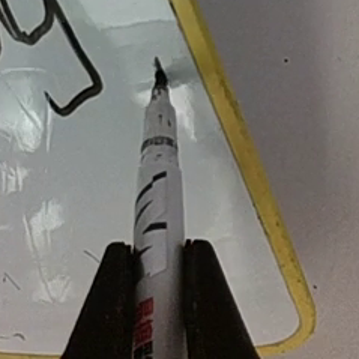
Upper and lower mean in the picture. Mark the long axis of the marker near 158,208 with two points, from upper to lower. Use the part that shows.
159,59 and 156,358
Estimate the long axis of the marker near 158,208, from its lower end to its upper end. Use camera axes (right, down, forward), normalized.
[-0.03, -0.68, 0.73]
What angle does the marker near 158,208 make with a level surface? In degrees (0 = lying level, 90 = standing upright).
25°.
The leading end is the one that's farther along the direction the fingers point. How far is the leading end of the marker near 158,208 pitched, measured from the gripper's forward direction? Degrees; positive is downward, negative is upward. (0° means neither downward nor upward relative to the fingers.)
3
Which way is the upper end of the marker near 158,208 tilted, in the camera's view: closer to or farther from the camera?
Farther.
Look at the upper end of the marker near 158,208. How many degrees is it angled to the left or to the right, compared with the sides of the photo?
1° right.
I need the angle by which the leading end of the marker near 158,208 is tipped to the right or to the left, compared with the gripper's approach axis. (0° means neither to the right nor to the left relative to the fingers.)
0°.
